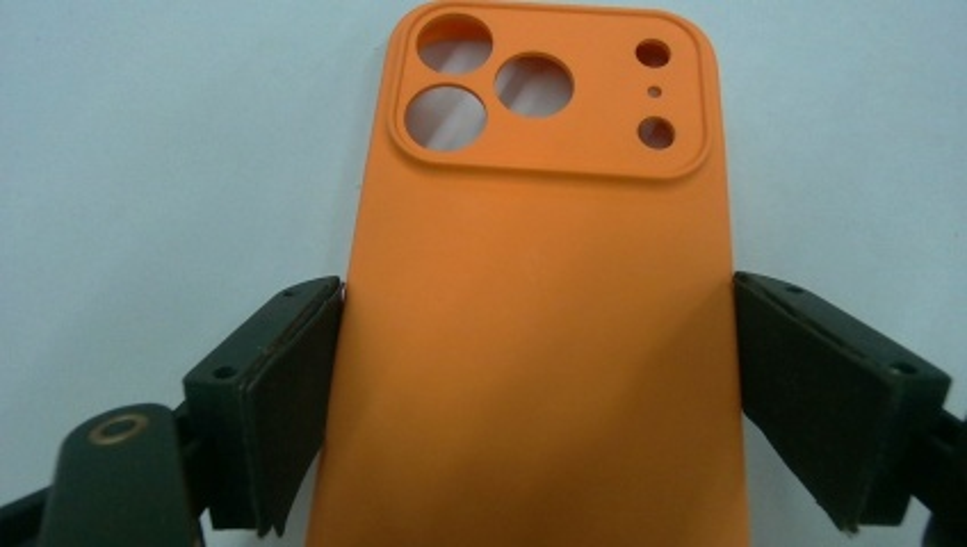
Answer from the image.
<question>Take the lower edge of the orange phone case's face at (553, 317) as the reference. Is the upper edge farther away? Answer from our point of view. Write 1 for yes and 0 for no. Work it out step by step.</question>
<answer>Normal (right, down, forward): x=-0.02, y=-0.27, z=-0.96
Result: 1</answer>
